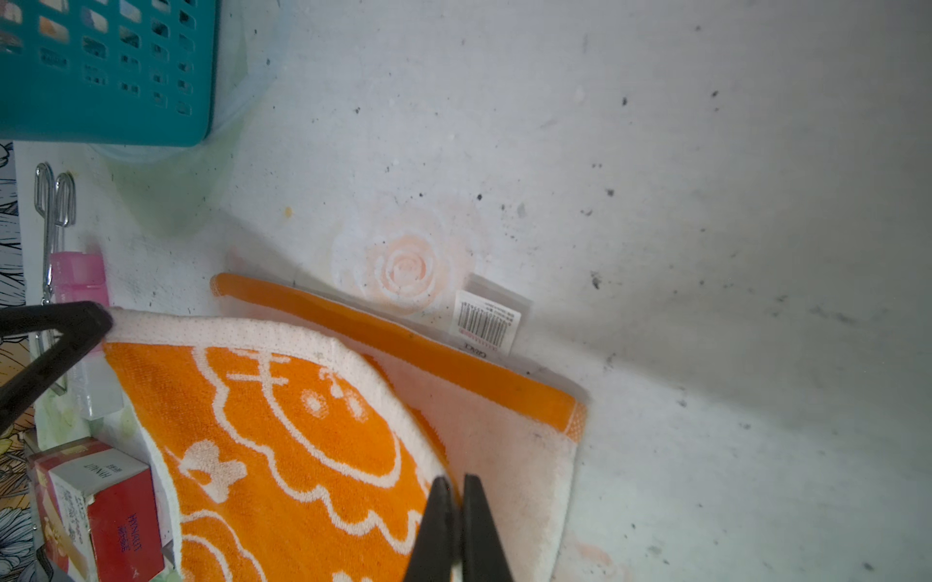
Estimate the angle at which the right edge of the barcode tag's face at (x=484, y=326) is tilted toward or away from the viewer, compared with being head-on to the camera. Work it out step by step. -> Normal (right, down, forward): (-0.40, 0.08, -0.91)
Result: toward by 21 degrees
